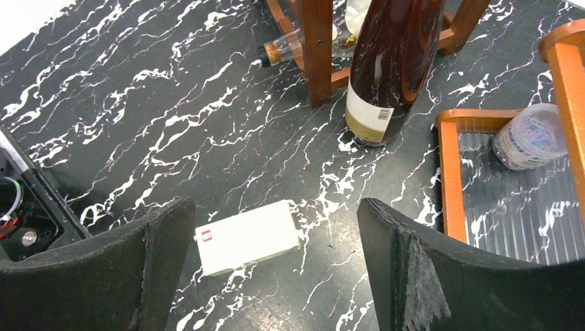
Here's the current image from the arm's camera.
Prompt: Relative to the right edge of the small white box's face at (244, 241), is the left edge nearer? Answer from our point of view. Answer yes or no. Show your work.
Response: Normal (right, down, forward): x=-0.10, y=-0.32, z=-0.94
Result: no

